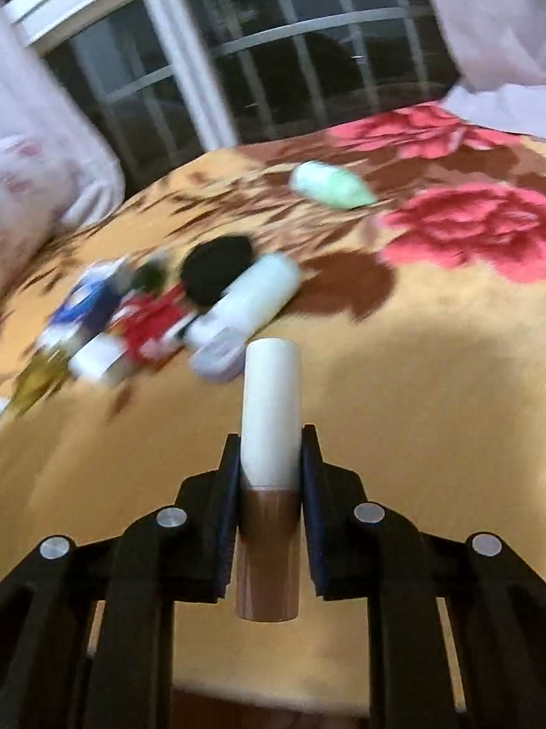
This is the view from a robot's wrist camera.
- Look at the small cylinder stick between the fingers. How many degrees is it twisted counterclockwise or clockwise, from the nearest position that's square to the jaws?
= clockwise by 2°
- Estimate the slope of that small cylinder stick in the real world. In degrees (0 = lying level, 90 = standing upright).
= 29°
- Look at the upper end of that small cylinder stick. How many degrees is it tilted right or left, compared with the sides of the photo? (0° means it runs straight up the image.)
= right by 2°
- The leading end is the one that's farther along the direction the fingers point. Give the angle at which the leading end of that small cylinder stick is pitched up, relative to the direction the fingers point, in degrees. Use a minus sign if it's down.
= 56
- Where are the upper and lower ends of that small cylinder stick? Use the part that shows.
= (x=274, y=338) and (x=264, y=623)
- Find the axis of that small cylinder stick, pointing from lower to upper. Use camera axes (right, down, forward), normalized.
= x=0.03, y=-0.96, z=0.28
